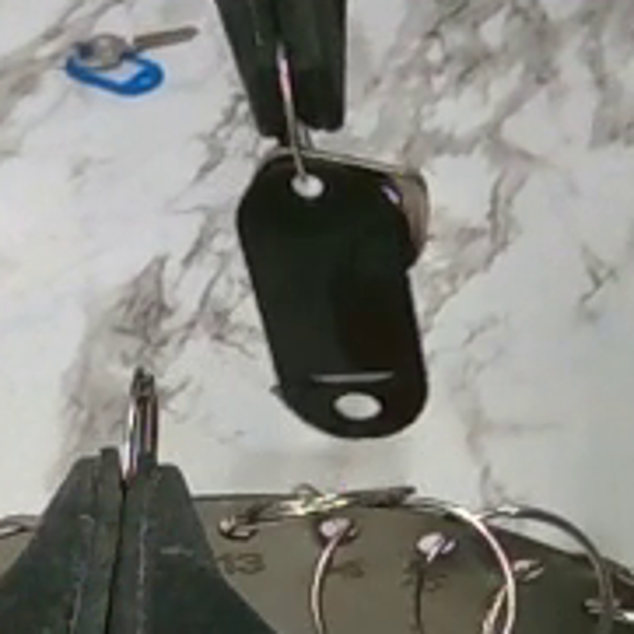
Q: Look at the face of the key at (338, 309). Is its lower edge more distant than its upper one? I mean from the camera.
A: Yes
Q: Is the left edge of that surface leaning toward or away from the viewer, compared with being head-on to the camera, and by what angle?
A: 7 deg away
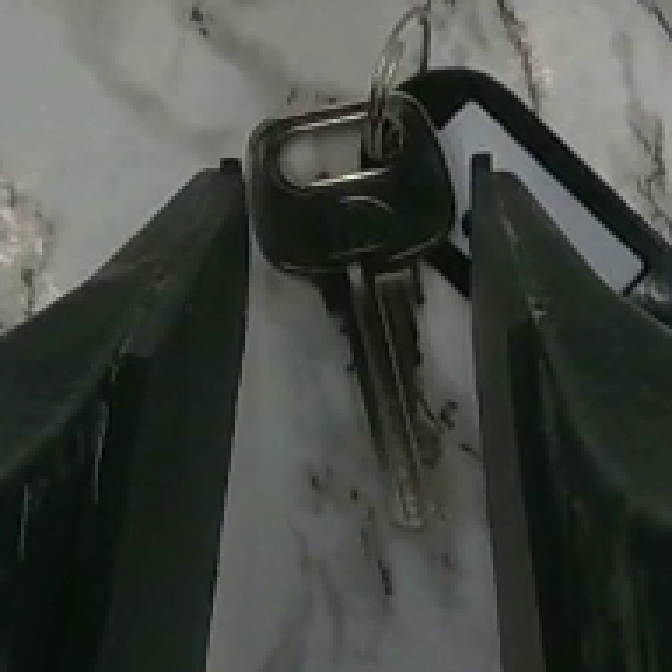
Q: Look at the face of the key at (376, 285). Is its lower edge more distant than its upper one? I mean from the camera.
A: Yes
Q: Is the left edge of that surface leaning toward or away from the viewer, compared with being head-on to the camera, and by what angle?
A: 5 deg away
